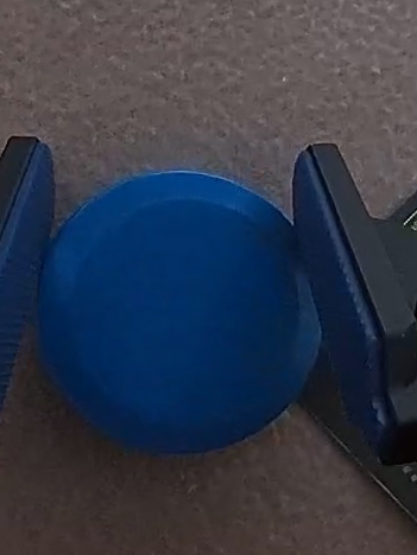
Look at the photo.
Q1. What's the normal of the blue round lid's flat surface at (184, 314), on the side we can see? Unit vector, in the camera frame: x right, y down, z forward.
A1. x=0.15, y=0.00, z=-0.99

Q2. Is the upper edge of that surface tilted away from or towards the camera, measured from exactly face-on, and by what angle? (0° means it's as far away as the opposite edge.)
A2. 3° towards.

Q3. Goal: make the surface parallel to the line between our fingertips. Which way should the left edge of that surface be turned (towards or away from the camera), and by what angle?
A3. Turn it 5° away from the camera.

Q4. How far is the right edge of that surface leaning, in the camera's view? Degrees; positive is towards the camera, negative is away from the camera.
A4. -7

